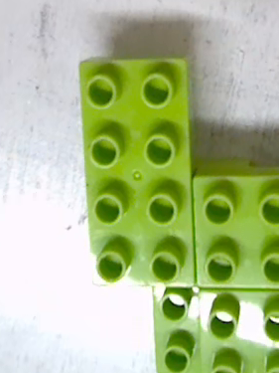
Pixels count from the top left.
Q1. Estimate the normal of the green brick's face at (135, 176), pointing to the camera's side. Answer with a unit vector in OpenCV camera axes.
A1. [-0.23, 0.27, -0.93]

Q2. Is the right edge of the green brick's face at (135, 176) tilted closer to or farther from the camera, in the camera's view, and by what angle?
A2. 14° closer to the camera

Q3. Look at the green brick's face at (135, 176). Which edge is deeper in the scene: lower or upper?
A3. The lower edge

